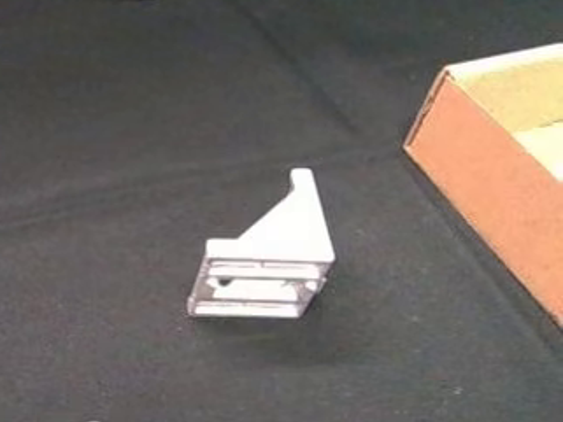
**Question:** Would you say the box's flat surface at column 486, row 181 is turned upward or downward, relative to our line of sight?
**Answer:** Downward

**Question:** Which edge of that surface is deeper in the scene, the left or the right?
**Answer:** The left edge

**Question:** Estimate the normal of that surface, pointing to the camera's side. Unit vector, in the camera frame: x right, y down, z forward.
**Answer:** x=-0.86, y=0.19, z=-0.47

